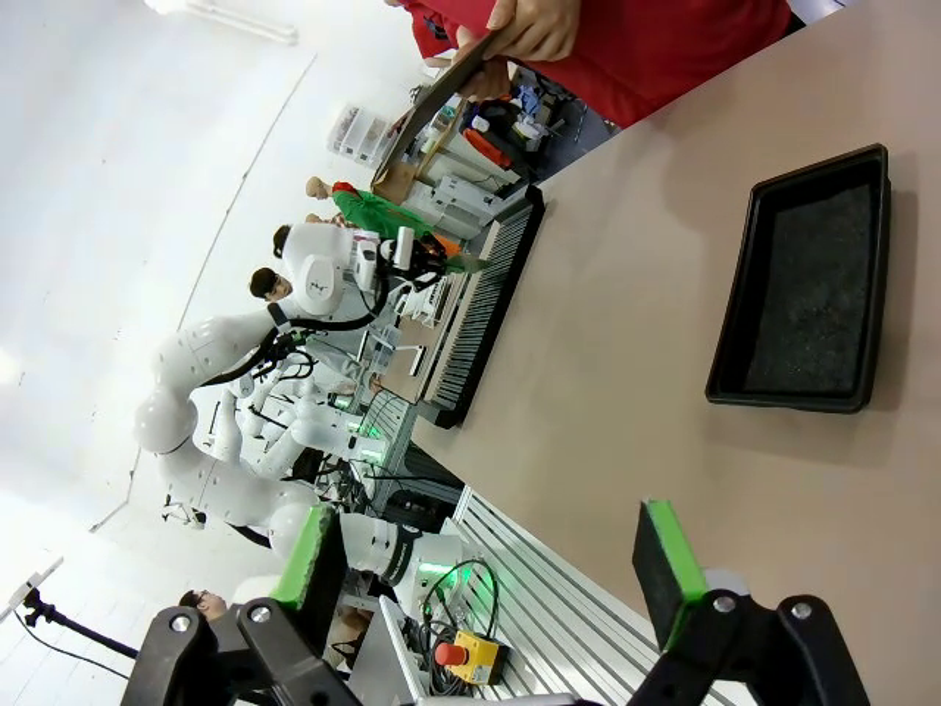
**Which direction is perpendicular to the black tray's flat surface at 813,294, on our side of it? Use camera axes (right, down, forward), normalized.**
(-0.89, -0.37, -0.27)

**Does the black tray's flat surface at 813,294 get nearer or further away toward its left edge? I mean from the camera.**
Further away

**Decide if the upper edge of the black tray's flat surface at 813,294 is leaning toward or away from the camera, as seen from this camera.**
Away

